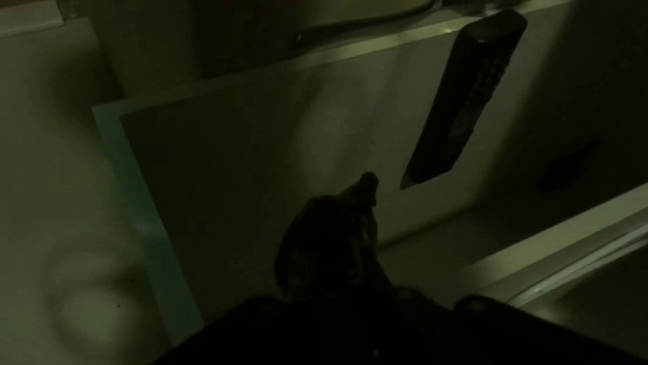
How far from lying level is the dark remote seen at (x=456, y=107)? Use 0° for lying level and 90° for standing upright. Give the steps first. Ends: upper (x=501, y=7); lower (x=417, y=193)
Axis, lower to upper (right, down, forward): x=0.06, y=-0.56, z=-0.82
Up: x=0.50, y=0.70, z=-0.51
Result: 3°.
